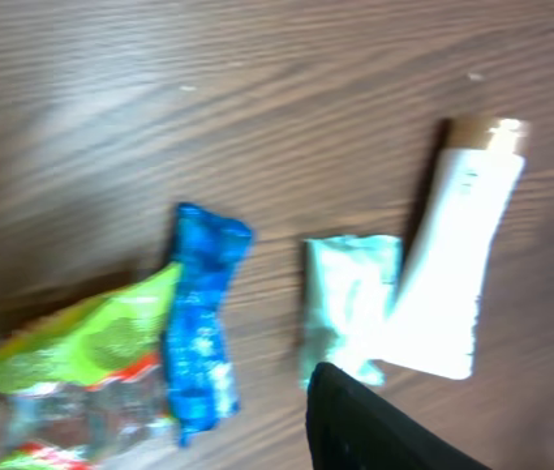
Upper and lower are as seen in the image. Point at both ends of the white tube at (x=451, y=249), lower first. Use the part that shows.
(x=412, y=370) and (x=493, y=118)

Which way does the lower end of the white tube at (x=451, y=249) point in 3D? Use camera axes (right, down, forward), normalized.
[-0.20, 0.96, 0.17]

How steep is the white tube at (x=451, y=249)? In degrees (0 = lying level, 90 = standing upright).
2°

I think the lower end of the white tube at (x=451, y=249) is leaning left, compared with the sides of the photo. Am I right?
yes

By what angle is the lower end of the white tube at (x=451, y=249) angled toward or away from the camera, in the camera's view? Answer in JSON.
{"direction": "away", "degrees": 7}

